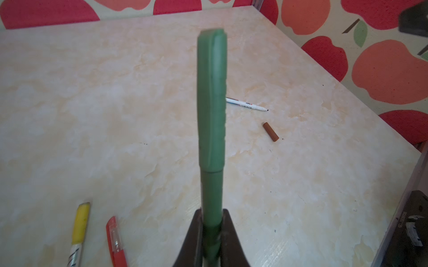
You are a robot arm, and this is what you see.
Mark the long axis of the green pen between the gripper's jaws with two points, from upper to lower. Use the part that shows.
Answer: (x=212, y=28) and (x=212, y=266)
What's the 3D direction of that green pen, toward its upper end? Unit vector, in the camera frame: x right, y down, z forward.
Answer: x=0.01, y=-0.95, z=-0.32
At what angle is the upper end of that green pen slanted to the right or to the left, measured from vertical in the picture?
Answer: 0°.
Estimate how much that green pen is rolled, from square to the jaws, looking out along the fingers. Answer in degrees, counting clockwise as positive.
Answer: 0
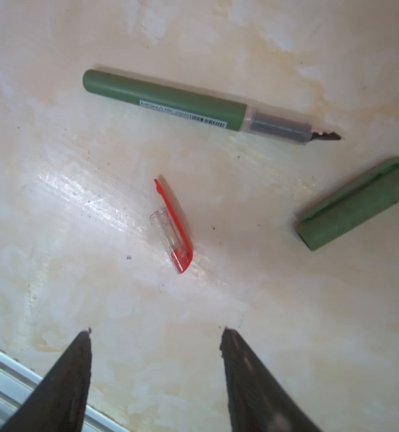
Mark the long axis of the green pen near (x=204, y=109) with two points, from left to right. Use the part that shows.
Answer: (x=82, y=79) and (x=339, y=142)
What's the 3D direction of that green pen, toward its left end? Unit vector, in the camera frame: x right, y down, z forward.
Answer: x=-0.96, y=-0.26, z=-0.08
